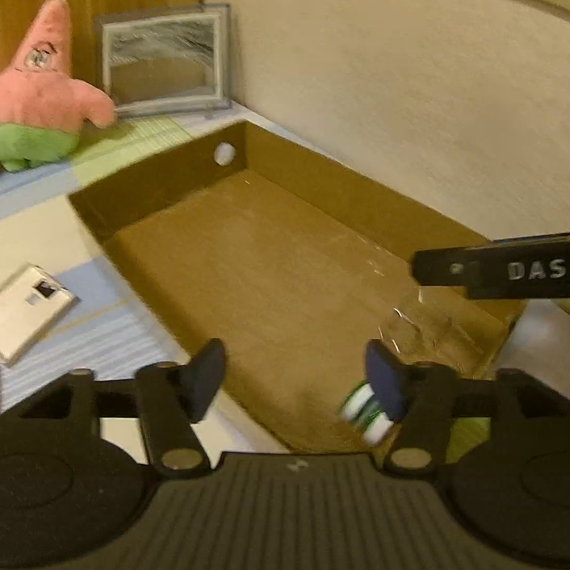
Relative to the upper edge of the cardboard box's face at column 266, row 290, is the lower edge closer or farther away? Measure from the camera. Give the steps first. Normal (right, down, forward): x=0.02, y=-0.67, z=-0.74
Result: Closer
